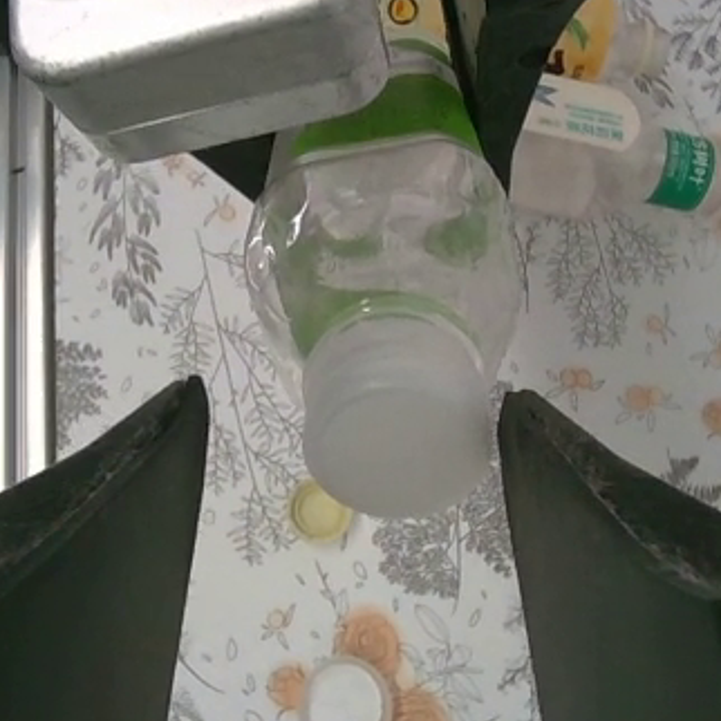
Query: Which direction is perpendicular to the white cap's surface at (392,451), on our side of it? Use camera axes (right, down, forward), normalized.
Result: (0.01, 0.53, -0.85)
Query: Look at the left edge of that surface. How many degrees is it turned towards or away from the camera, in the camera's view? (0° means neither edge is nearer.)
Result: 3° towards
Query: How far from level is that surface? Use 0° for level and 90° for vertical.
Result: 48°
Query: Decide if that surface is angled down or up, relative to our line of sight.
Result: Down
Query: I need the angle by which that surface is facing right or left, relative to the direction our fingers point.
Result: 1° right
